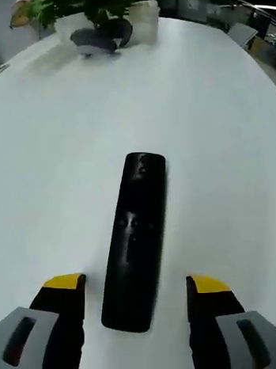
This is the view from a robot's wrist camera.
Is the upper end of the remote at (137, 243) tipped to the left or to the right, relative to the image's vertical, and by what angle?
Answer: Right by 7 degrees.
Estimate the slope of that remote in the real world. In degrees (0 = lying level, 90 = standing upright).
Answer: 1 degree.
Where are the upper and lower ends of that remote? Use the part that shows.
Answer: (147, 152) and (126, 331)
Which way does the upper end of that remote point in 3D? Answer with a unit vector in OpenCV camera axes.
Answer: x=0.11, y=-0.91, z=0.41
